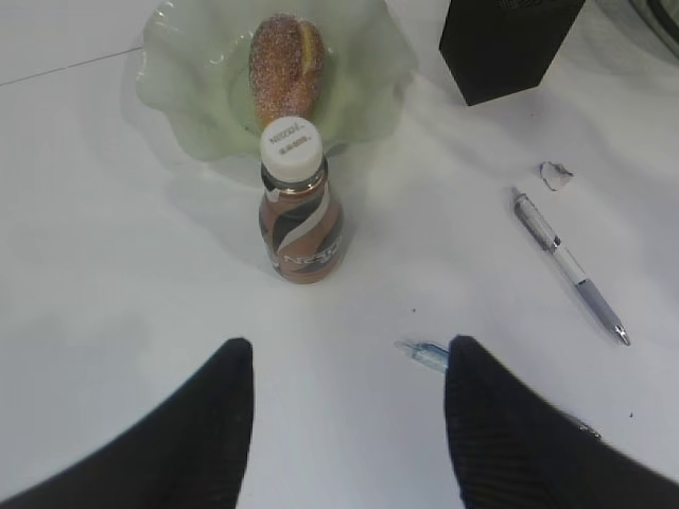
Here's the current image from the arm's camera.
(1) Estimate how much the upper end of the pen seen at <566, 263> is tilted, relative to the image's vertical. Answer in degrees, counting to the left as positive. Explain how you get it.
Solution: Ends: upper <510, 189>; lower <628, 345>
Result: 37
